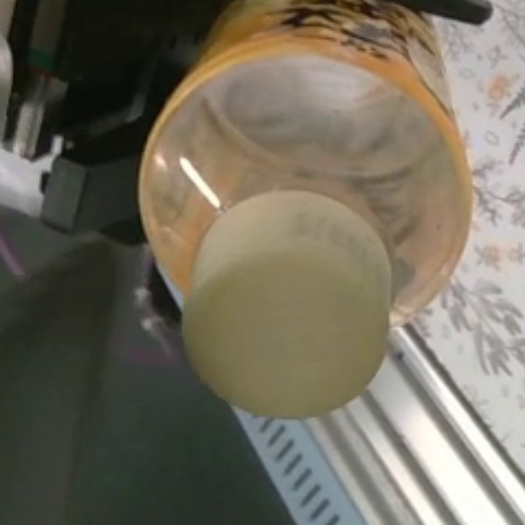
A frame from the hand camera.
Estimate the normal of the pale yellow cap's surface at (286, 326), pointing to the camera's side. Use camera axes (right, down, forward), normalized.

[-0.19, 0.38, -0.90]

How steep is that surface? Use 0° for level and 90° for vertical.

45 degrees.

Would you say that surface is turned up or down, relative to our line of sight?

Down.

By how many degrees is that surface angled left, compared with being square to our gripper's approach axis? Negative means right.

7

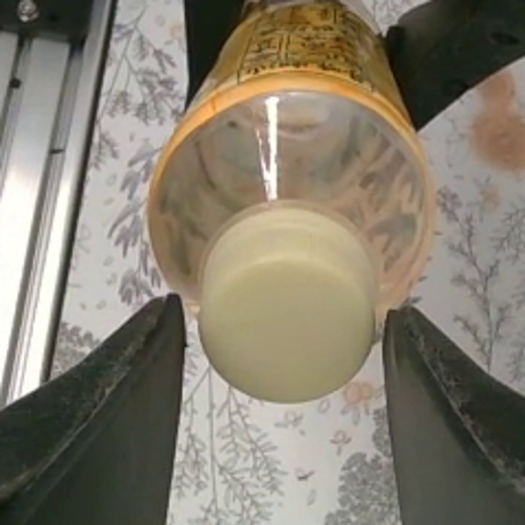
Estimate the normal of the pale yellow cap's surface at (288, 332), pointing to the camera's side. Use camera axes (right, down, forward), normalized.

[-0.04, 0.40, -0.92]

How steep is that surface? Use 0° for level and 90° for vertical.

43 degrees.

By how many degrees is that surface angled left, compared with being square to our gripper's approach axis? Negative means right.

0

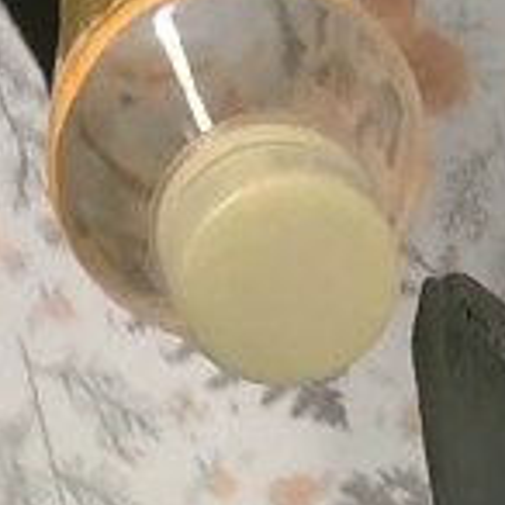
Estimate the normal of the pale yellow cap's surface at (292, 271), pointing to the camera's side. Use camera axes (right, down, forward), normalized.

[0.15, 0.35, -0.92]

